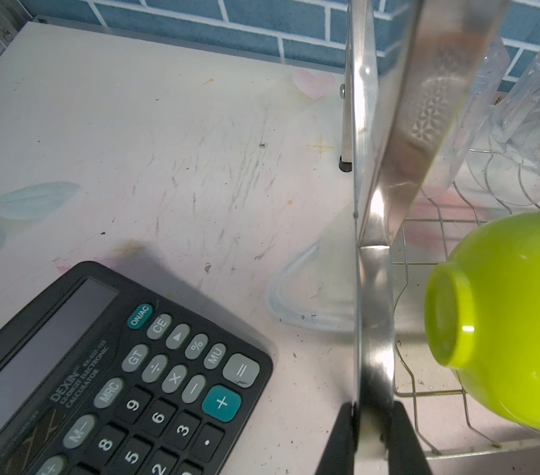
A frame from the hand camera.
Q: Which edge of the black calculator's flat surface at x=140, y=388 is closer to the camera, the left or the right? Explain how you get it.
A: Normal (right, down, forward): [-0.08, -0.38, -0.92]
Result: right
